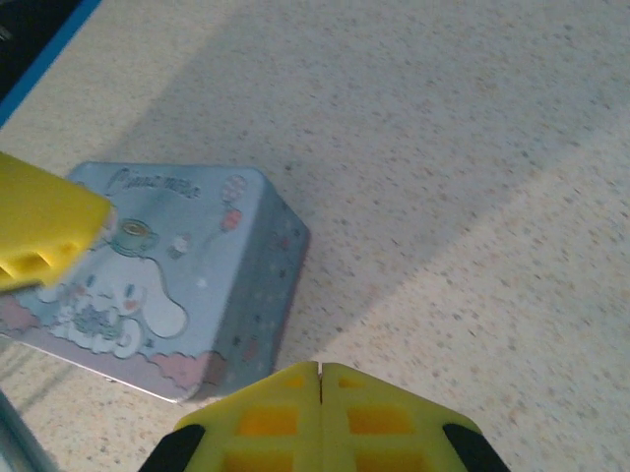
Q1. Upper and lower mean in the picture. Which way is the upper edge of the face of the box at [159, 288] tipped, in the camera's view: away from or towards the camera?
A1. Away from the camera

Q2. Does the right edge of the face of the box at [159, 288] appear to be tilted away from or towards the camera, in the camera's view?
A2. Towards the camera

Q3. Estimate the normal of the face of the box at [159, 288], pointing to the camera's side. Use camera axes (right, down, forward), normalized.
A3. (-0.35, -0.37, -0.86)

